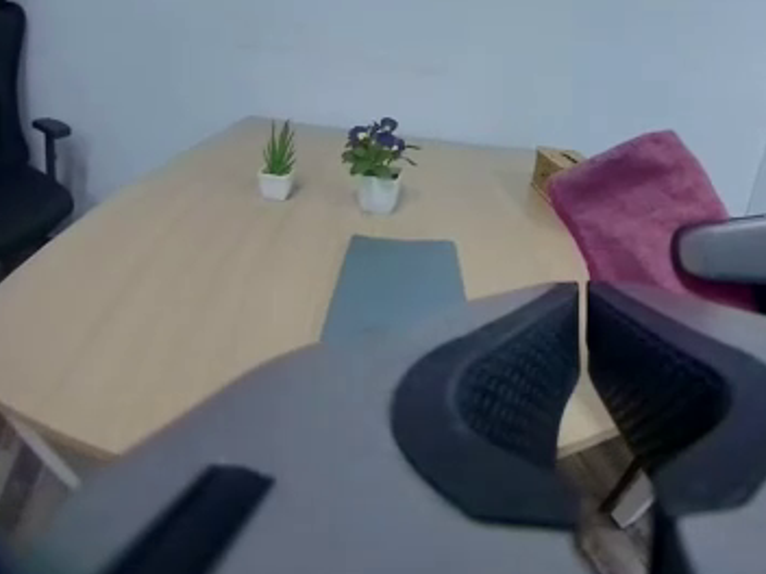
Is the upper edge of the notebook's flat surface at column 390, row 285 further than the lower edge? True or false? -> true
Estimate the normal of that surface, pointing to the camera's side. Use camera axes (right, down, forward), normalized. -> (0.01, -0.78, -0.62)
